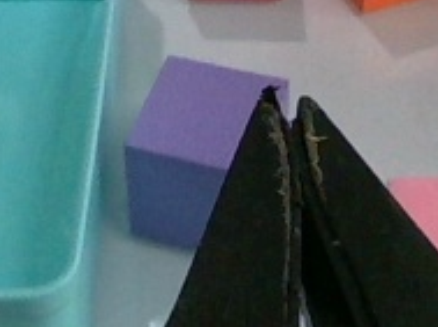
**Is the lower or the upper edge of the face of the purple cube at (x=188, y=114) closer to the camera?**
The lower edge

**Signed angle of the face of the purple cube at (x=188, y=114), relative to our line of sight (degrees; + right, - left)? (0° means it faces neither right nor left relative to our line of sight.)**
-1

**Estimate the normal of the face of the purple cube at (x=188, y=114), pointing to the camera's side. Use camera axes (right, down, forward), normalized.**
x=0.00, y=-0.69, z=-0.73

